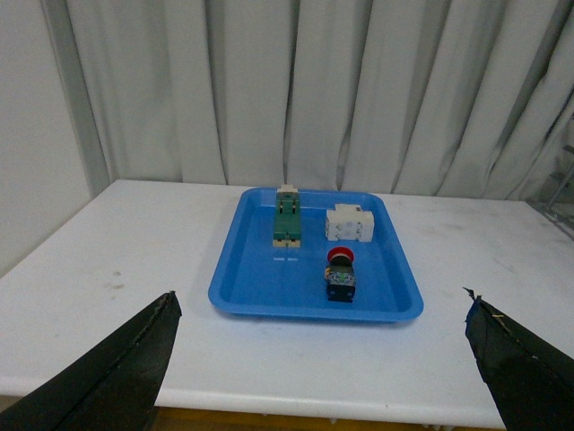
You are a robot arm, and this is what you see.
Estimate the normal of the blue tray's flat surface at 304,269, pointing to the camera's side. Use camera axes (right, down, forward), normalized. x=0.02, y=-0.86, z=-0.51
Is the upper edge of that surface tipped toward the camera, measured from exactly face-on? Nope.
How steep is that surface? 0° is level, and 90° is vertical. 1°.
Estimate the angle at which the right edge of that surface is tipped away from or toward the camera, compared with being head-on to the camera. Away by 5°.
